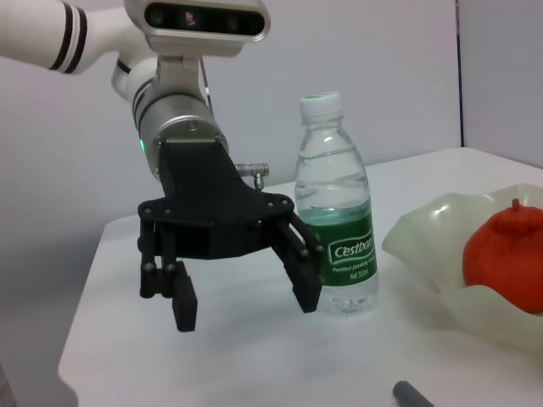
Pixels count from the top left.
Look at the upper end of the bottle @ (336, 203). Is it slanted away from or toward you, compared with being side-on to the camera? toward me
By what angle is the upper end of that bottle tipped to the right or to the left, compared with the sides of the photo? 12 degrees to the left
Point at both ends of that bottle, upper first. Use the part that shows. (313, 95) and (360, 311)
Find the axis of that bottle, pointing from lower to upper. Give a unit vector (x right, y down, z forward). [-0.22, -0.96, -0.14]
